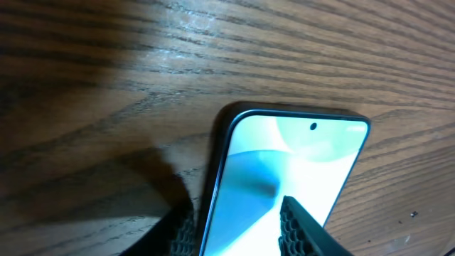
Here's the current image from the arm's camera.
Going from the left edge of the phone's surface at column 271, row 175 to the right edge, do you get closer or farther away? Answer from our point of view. farther away
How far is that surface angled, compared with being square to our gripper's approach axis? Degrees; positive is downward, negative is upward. 0
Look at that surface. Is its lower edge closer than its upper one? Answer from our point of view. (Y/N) N
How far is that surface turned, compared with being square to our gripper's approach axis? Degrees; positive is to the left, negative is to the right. -21
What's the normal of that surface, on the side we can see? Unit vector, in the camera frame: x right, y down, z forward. x=0.35, y=0.42, z=-0.84
